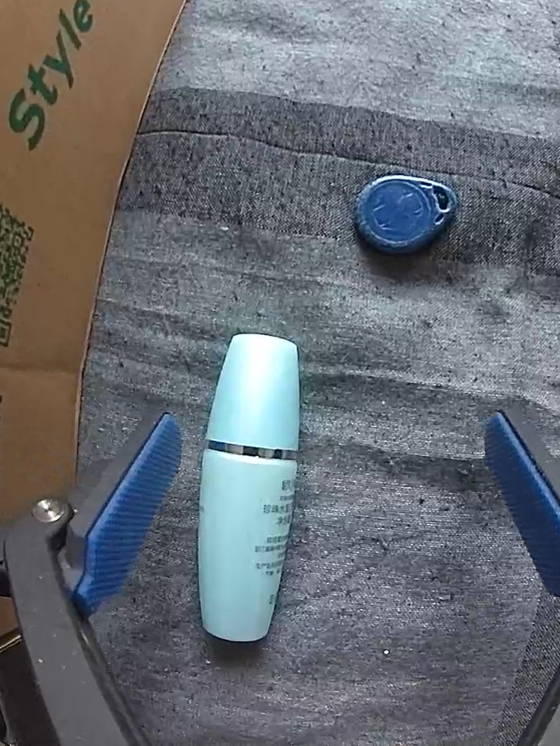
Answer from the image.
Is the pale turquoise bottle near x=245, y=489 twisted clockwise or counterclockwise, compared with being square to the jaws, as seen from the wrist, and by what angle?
6° clockwise

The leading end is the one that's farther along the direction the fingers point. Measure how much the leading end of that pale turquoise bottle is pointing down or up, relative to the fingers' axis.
56° up

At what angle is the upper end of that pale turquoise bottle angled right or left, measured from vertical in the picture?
6° right

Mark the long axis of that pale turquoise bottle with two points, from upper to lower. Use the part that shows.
x=263, y=335 and x=234, y=641

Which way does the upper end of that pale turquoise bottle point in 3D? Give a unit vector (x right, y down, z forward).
(0.12, -0.98, 0.13)

